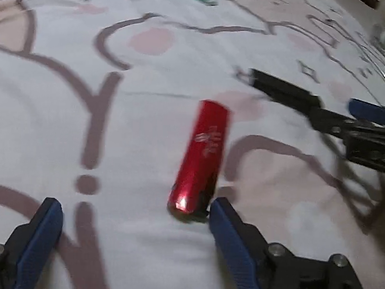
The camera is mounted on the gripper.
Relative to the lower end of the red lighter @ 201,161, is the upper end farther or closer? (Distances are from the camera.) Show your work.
Ends: upper 215,101; lower 184,220
Axis, lower to upper (right, down, forward): x=0.23, y=-0.80, z=0.56
Result: Farther.
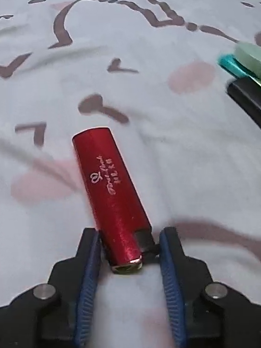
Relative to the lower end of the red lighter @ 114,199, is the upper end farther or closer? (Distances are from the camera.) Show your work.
Ends: upper 90,128; lower 139,270
Axis, lower to upper (right, down, forward): x=-0.31, y=-0.76, z=0.57
Result: Farther.
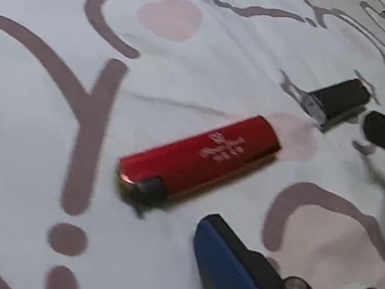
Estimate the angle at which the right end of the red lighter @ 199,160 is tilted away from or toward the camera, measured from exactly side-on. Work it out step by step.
Ends: right 274,128; left 121,189
Axis, left to right (right, down, forward): x=0.79, y=-0.28, z=0.54
Result: 36° away from the camera.
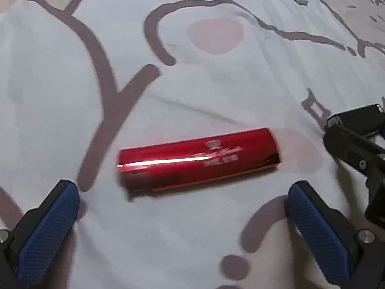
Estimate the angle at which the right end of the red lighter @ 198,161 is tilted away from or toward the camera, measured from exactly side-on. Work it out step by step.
Ends: right 276,144; left 118,175
Axis, left to right (right, down, forward): x=0.95, y=-0.17, z=0.26
Result: 17° away from the camera.
